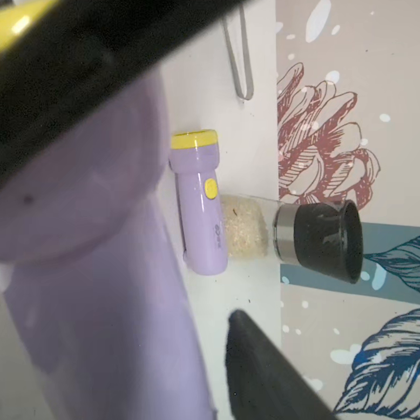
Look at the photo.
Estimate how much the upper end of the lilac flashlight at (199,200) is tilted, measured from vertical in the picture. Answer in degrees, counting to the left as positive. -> 7
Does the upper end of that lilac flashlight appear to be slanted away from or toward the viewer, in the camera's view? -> Toward the viewer.
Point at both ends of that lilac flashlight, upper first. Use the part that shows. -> (190,131) and (209,275)
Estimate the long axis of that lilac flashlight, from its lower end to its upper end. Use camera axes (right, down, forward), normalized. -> x=-0.10, y=-0.95, z=-0.30
